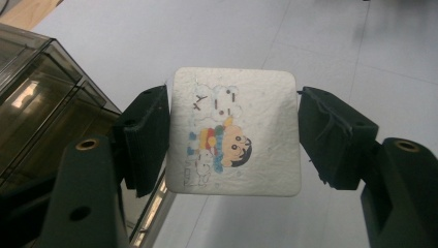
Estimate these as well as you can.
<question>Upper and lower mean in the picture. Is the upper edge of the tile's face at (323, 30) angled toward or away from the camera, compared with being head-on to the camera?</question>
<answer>Away</answer>
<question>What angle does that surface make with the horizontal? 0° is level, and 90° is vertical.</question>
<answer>1 degree</answer>
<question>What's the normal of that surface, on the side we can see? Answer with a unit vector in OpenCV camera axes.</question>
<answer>(-0.04, -0.47, -0.88)</answer>
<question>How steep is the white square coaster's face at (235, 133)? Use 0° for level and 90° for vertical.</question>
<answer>16 degrees</answer>
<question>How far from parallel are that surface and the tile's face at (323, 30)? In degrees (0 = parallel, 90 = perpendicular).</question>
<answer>16 degrees</answer>
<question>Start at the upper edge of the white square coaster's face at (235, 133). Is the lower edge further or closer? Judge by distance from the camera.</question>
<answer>Closer</answer>
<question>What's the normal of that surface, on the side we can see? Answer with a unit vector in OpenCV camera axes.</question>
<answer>(0.05, -0.21, -0.98)</answer>
